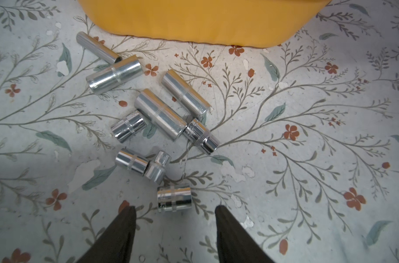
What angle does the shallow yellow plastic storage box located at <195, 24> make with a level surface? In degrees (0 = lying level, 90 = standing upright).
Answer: 5 degrees.
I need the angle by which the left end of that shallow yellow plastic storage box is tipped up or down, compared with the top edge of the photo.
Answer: 3 degrees up.
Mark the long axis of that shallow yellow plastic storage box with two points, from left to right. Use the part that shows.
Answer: <83, 19> and <317, 29>
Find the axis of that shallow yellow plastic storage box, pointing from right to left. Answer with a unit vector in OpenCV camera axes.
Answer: (-0.99, -0.07, -0.10)
